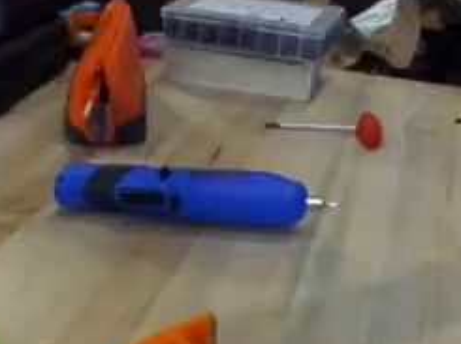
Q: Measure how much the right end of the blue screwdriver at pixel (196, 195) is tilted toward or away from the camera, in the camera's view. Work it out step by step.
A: Ends: right (336, 204); left (55, 187)
Axis, left to right (right, down, forward): (1.00, 0.06, -0.07)
Result: 7 deg toward the camera
